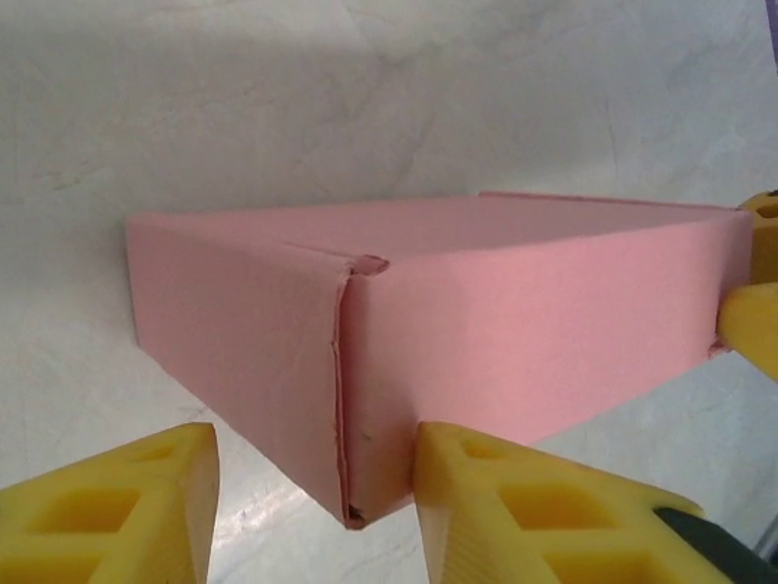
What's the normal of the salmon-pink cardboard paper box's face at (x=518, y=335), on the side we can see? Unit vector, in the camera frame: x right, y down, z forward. (0.67, 0.19, -0.72)
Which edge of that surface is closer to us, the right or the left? the left edge
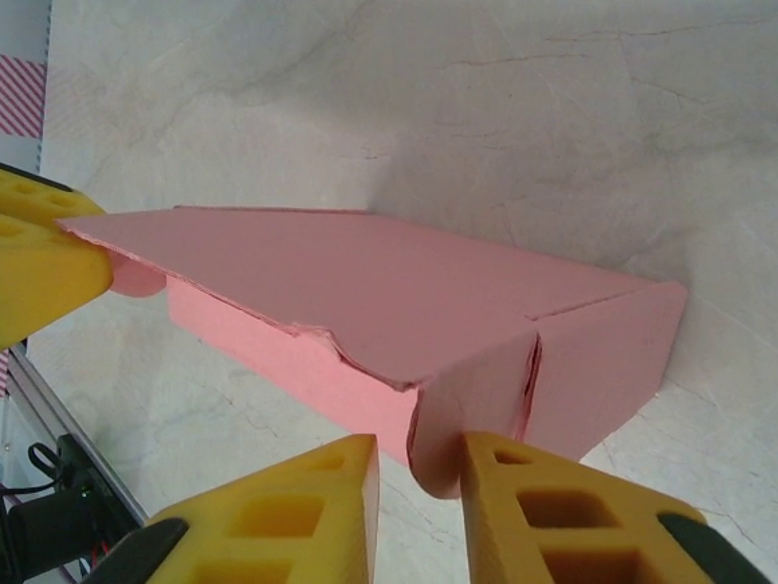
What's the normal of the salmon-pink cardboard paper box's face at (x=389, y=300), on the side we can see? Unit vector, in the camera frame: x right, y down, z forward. (0.10, -0.96, -0.27)
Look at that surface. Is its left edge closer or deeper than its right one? closer
